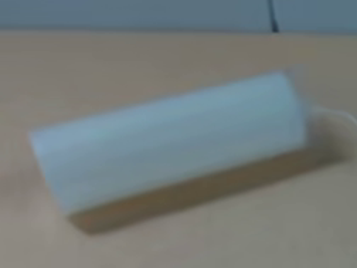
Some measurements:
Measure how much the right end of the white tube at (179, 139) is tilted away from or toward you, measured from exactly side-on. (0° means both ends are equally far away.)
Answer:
Away from me by 7°
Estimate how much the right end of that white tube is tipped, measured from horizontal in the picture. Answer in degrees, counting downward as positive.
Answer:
-16
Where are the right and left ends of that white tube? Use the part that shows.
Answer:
(304, 104) and (44, 177)
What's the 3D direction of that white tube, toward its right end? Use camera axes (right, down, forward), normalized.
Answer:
[0.94, -0.31, 0.11]
